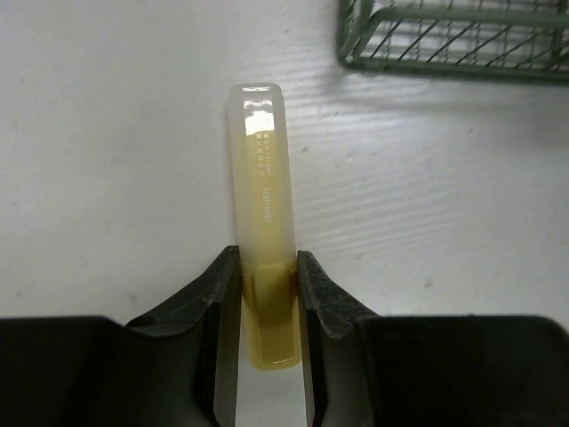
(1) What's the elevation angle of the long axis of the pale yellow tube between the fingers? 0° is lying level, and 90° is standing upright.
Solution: 4°
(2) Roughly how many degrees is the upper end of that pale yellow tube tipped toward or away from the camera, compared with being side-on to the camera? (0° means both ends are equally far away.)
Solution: 1° away from the camera
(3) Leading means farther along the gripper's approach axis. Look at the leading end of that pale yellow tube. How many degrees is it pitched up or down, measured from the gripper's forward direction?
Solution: 38° up
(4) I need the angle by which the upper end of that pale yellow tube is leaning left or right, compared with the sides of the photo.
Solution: 5° left
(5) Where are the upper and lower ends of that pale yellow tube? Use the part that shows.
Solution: (255, 83) and (278, 369)
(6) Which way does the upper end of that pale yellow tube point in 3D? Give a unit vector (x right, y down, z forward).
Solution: [-0.08, -1.00, 0.04]
